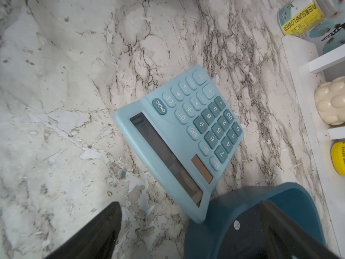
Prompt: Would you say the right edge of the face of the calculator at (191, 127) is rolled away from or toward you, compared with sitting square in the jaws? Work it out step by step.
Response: Normal (right, down, forward): [0.46, -0.27, -0.85]
Line between the fingertips: [0.99, 0.01, -0.10]
Result: Away

